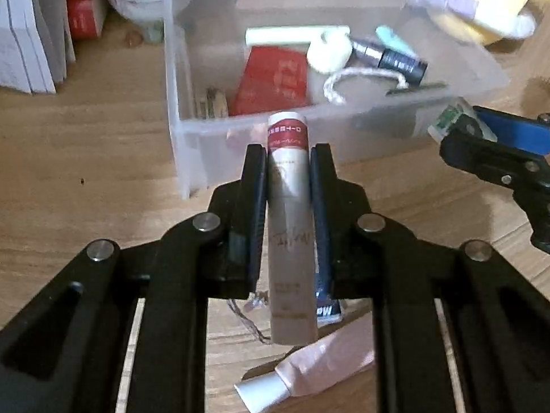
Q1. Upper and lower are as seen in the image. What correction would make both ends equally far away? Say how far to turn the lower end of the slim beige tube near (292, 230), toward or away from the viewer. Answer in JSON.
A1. {"turn": "away", "degrees": 6}

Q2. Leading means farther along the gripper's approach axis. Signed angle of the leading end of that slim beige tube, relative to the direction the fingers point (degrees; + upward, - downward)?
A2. 43

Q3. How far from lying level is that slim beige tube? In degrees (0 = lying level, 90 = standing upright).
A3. 15°

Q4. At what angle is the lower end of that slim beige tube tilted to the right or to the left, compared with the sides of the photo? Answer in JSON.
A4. {"direction": "right", "degrees": 1}

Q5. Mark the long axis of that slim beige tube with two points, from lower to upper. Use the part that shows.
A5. (295, 346) and (289, 112)

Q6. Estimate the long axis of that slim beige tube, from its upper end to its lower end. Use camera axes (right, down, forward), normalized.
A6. [0.01, 0.99, -0.16]

